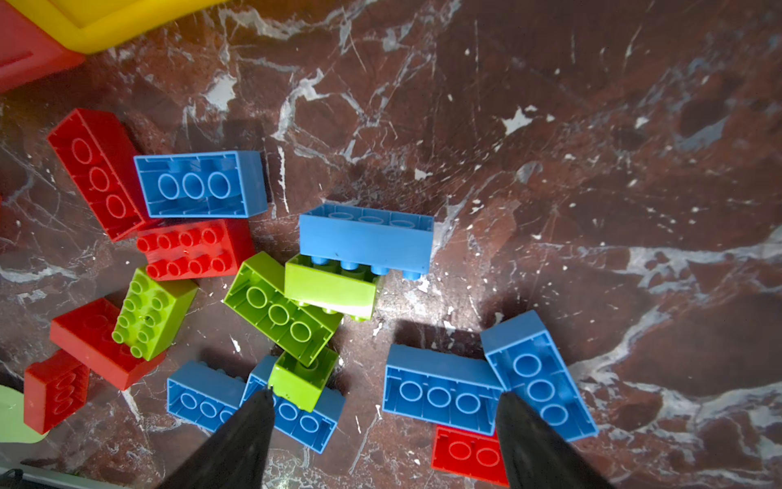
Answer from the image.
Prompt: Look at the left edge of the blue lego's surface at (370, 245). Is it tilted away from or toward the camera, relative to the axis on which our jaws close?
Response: Away from the camera

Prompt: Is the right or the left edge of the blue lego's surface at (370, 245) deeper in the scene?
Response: The left edge

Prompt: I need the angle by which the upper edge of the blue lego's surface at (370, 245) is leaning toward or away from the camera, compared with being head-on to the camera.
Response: Toward the camera by 18°

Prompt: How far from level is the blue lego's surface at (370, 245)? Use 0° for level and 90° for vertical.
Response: 1°

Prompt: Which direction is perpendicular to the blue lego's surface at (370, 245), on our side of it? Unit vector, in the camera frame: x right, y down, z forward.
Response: x=-0.16, y=0.30, z=-0.94

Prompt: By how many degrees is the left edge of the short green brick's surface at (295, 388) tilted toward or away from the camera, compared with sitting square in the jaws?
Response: Away from the camera by 12°

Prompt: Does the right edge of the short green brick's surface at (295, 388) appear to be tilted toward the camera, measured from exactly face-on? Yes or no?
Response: Yes

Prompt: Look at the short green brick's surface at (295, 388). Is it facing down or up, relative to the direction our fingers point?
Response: Up

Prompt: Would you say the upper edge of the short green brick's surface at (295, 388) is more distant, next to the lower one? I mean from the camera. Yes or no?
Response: No

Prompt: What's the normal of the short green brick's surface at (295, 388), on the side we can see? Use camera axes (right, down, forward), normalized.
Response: x=-0.16, y=0.25, z=-0.95

